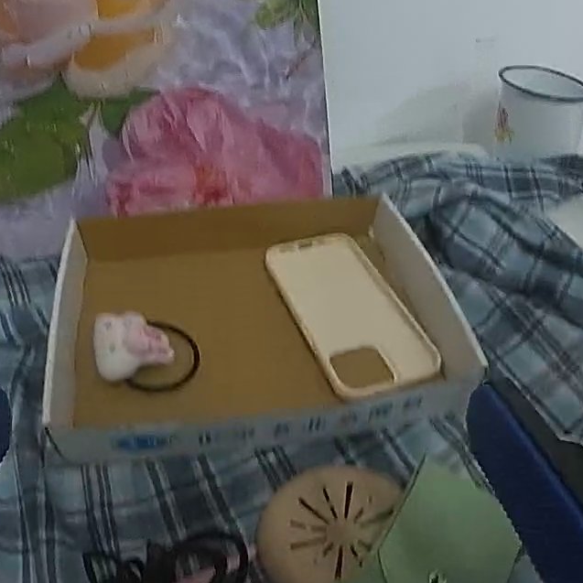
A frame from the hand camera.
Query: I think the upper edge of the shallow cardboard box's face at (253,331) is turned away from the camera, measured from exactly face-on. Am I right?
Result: yes
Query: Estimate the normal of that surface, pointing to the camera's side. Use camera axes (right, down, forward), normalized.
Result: x=0.04, y=-0.72, z=-0.69
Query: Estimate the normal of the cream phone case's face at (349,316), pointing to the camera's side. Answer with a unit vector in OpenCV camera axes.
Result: x=0.04, y=-0.71, z=-0.70
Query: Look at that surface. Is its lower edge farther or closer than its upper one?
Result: closer
